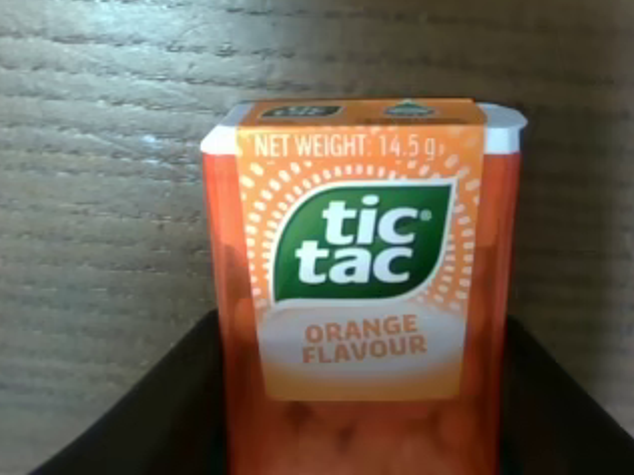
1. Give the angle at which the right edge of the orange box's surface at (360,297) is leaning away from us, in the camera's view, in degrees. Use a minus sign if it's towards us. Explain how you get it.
Normal (right, down, forward): x=-0.07, y=0.35, z=-0.93
Result: 0
